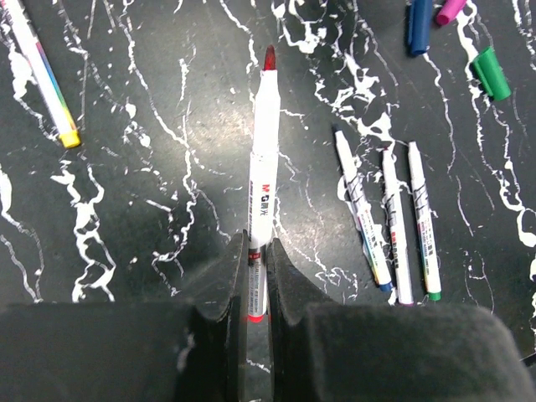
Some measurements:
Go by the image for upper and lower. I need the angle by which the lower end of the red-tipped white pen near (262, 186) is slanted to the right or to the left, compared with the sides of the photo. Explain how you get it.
Ends: lower (253, 321); upper (272, 45)
Result: 4° to the left

